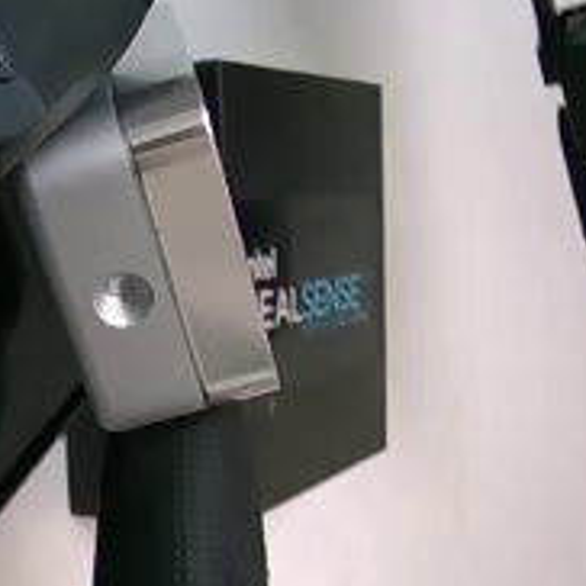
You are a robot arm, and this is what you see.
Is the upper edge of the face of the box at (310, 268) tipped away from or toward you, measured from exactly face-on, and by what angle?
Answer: Away by 3°.
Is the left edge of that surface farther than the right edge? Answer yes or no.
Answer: No.
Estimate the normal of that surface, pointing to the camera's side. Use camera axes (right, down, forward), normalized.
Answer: (0.92, -0.01, -0.39)
